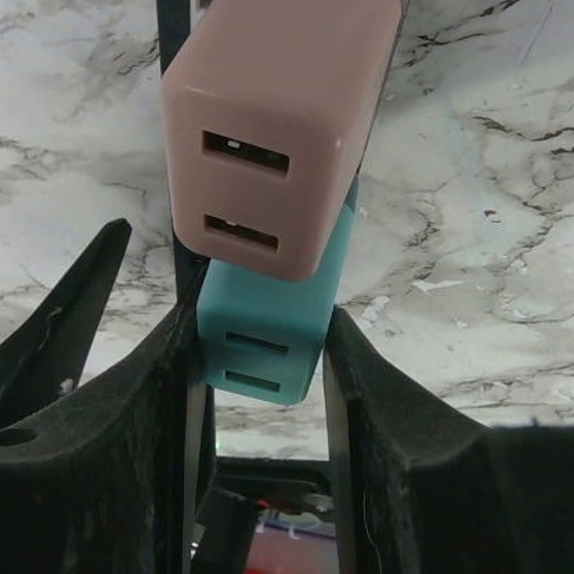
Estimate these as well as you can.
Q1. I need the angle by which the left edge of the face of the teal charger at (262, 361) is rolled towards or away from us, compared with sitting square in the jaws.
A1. 11° away

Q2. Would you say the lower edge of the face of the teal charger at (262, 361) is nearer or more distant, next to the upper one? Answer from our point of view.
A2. more distant

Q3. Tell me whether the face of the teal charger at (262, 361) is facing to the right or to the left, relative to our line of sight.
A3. left

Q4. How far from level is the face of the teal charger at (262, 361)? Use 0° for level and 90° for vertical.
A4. 14°

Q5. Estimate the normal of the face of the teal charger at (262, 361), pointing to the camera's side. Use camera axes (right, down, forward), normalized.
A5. (-0.18, 0.66, -0.73)

